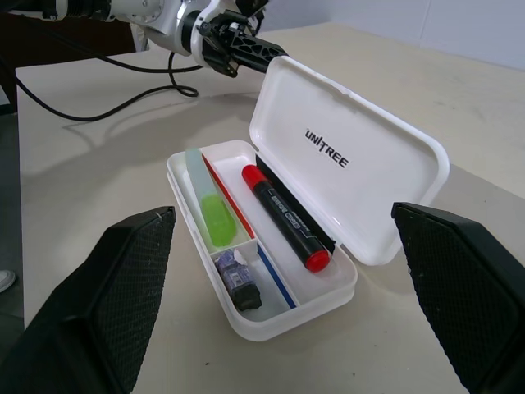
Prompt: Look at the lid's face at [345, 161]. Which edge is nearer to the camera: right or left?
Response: The right edge

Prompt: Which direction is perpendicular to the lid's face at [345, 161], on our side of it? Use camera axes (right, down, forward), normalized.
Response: [-0.84, -0.01, -0.55]

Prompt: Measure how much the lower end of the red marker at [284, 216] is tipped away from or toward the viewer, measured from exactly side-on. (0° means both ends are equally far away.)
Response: Toward the viewer by 41 deg

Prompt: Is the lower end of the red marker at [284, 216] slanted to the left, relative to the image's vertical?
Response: No

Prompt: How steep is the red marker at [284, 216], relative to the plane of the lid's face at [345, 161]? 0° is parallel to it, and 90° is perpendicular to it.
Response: 1 deg

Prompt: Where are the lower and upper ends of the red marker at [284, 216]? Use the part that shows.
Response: [323, 268] and [246, 166]

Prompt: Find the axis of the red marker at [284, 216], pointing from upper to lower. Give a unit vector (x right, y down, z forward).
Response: [0.42, 0.58, -0.70]

